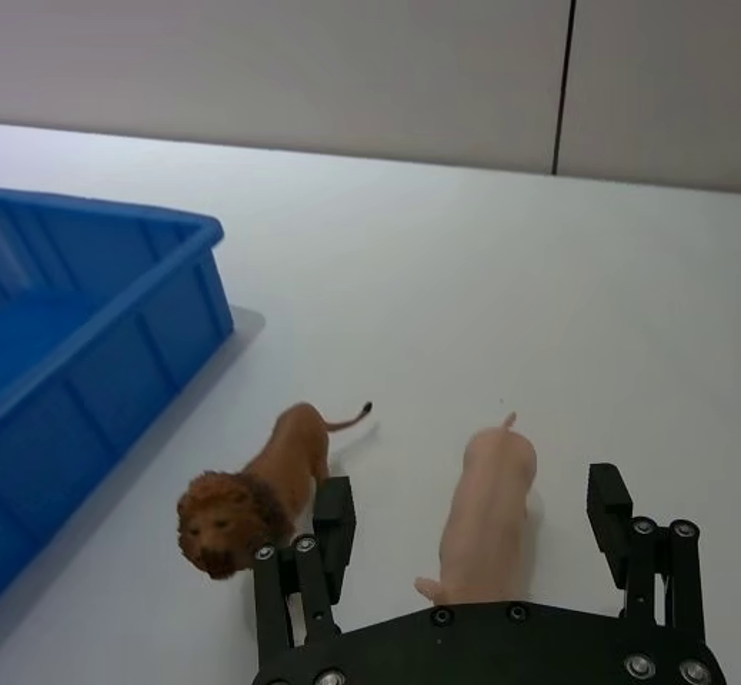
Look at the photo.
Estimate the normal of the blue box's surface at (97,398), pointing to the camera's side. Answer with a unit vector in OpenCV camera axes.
[0.94, 0.22, -0.27]
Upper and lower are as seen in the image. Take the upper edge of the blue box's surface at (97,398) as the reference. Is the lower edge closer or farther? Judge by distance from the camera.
Farther.
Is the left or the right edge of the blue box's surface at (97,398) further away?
The right edge.
